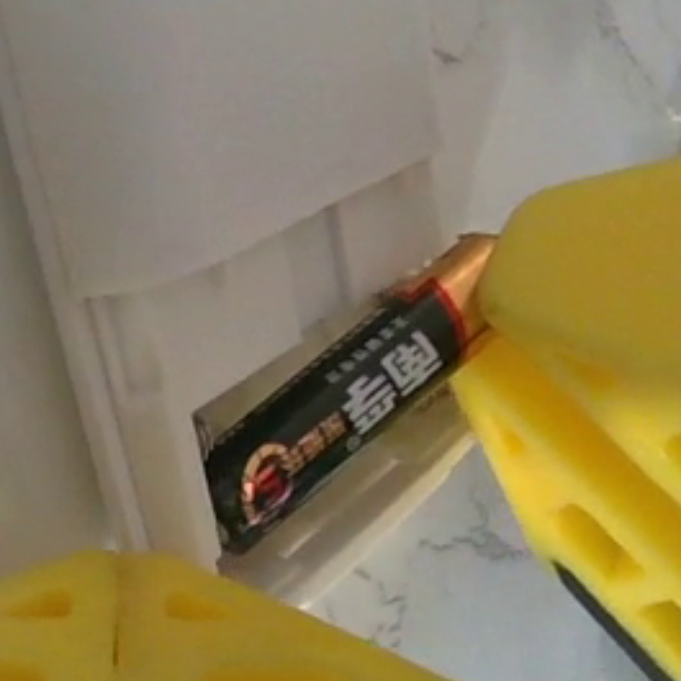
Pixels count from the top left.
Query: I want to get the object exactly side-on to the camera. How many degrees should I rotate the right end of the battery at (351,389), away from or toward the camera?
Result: Turn it 27° toward the camera.
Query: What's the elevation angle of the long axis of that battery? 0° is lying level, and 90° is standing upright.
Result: 15°.
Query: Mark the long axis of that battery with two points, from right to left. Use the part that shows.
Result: (506,248) and (202,524)
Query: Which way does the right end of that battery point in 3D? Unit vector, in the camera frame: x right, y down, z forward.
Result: x=0.66, y=-0.59, z=0.46
